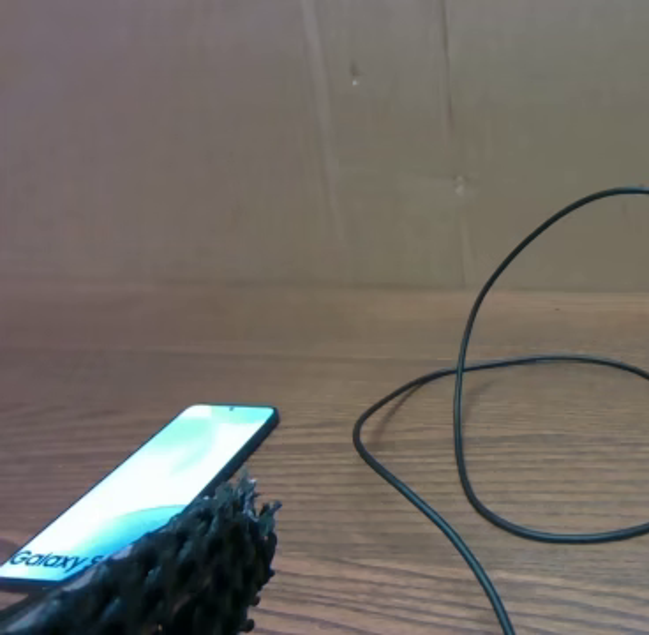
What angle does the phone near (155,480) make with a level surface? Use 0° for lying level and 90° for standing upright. 0°
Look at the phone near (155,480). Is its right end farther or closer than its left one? farther
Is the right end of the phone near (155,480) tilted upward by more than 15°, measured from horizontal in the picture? yes
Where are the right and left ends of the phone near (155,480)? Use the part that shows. (262,395) and (13,593)
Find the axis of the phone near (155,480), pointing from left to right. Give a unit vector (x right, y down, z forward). (0.56, -0.44, 0.70)
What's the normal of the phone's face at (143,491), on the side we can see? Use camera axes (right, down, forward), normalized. (-0.20, -0.89, -0.40)
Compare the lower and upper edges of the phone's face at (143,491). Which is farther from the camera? the upper edge
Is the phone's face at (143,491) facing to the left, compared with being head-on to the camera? yes
